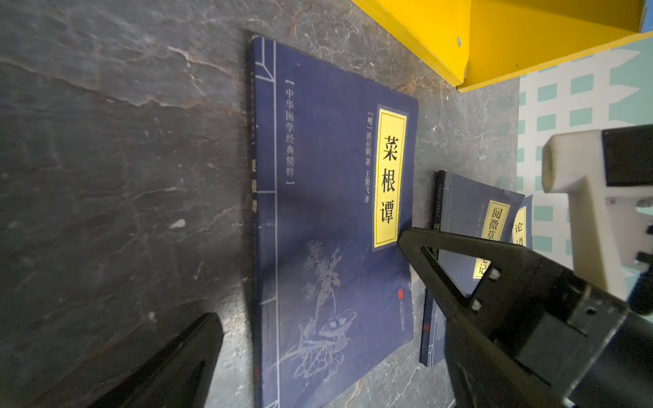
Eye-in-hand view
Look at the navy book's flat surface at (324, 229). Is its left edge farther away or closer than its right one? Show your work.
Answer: Normal (right, down, forward): (0.61, 0.06, -0.79)
Result: Closer.
